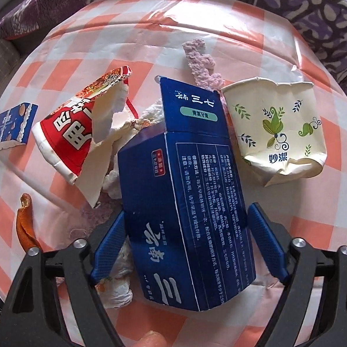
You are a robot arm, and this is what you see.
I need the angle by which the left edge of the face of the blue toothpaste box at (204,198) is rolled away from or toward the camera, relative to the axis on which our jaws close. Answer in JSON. {"direction": "toward", "degrees": 35}
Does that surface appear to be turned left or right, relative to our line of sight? right
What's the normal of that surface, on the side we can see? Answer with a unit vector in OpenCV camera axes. x=0.51, y=-0.21, z=-0.84
